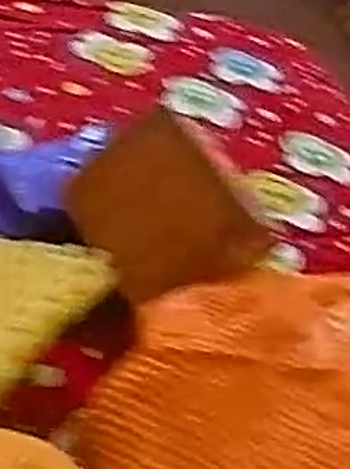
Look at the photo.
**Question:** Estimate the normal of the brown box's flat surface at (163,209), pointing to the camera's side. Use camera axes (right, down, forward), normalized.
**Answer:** (-0.28, -0.04, -0.96)

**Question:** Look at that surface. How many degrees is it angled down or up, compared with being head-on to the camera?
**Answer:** 4 deg up

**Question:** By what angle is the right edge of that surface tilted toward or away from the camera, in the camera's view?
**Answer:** 17 deg toward the camera

